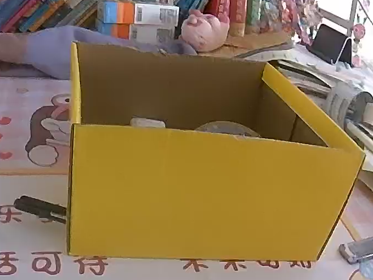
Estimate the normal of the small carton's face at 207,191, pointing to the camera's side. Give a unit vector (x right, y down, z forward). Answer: [0.22, 0.48, -0.85]
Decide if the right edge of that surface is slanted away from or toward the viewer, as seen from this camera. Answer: away
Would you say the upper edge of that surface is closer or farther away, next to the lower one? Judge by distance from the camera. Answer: closer
